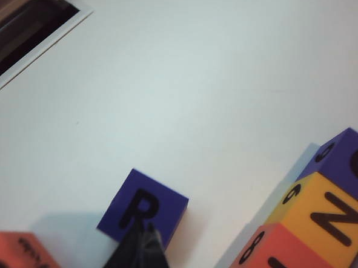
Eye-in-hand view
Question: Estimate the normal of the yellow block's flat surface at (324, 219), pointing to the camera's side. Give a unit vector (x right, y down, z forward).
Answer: [0.00, -0.38, -0.92]

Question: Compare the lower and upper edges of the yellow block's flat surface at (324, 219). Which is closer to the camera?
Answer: lower

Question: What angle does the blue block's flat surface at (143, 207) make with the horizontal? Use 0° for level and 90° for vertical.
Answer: 1°

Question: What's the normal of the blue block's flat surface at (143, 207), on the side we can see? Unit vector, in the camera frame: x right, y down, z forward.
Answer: [0.00, -0.38, -0.93]

